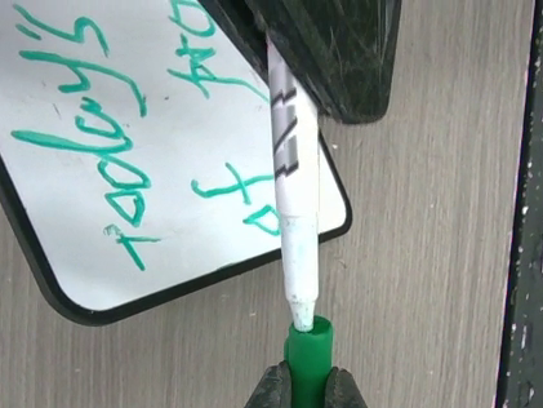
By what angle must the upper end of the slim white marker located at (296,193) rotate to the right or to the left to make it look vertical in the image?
Turn it 4 degrees right

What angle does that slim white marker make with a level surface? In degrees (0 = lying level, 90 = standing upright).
21 degrees

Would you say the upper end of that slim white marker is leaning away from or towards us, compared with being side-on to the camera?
Towards

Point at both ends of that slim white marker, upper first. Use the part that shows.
(287,42) and (304,331)

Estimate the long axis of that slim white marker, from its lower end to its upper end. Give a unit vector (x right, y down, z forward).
[-0.07, -0.97, -0.22]

